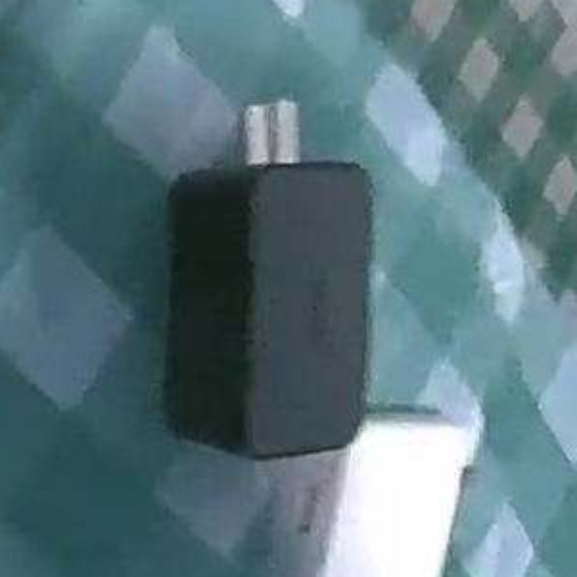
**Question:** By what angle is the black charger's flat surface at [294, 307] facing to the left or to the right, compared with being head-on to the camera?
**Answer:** 38 degrees to the right

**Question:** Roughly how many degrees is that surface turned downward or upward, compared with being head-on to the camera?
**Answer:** 4 degrees downward

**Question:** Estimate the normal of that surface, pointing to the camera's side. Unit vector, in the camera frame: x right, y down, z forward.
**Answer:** (0.61, 0.05, -0.79)

